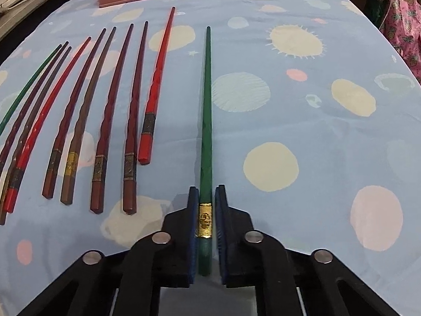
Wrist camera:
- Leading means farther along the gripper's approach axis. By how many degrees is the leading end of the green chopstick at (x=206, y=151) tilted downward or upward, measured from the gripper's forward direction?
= Up by 41 degrees
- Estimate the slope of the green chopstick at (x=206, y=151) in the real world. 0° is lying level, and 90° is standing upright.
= 0 degrees
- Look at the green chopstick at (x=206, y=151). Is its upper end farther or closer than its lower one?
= Farther
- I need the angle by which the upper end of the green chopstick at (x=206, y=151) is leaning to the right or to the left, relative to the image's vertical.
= Right by 1 degree
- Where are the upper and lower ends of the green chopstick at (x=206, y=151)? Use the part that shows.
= (x=208, y=26) and (x=204, y=275)
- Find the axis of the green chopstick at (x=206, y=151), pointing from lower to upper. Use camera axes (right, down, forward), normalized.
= (0.00, -0.87, 0.50)
